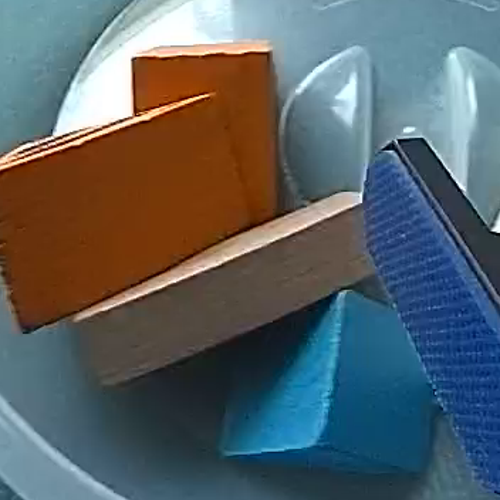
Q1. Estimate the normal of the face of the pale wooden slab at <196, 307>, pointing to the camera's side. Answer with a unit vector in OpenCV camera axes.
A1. [0.17, 0.06, -0.98]

